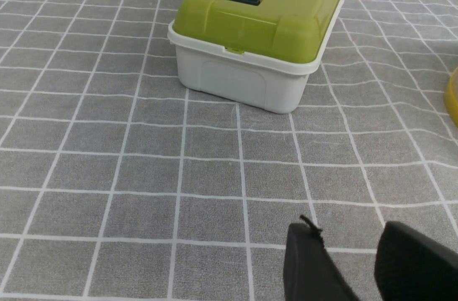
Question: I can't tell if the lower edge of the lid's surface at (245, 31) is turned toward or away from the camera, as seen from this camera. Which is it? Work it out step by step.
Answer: Normal (right, down, forward): [-0.32, 0.56, -0.77]
Result: away

